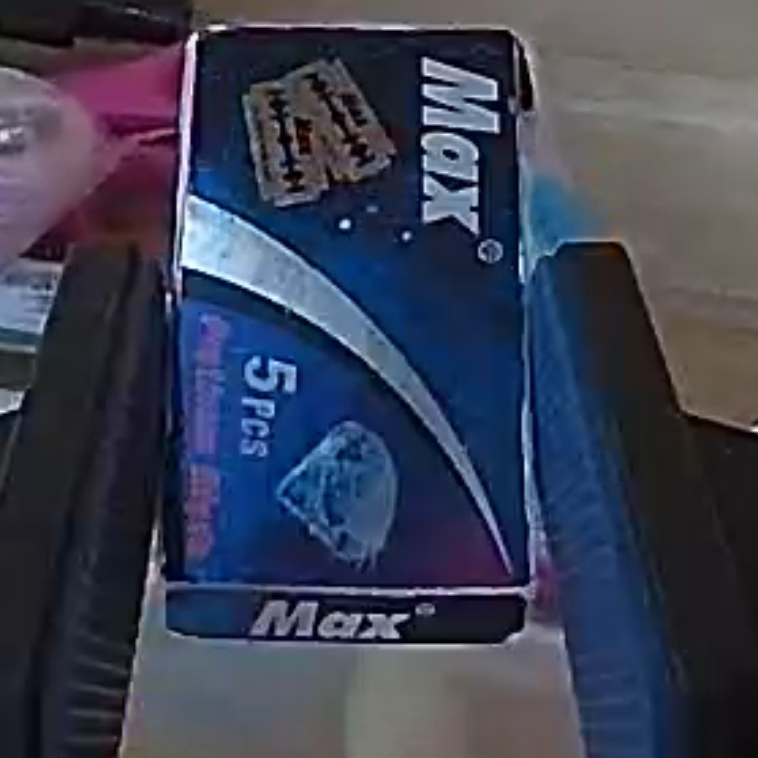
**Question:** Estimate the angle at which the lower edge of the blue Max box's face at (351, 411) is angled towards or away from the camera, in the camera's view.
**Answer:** 13° towards the camera

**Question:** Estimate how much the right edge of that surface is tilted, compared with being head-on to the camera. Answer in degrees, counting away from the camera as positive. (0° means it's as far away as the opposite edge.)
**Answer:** 3

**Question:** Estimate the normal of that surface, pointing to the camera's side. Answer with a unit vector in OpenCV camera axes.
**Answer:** (0.06, -0.24, -0.97)

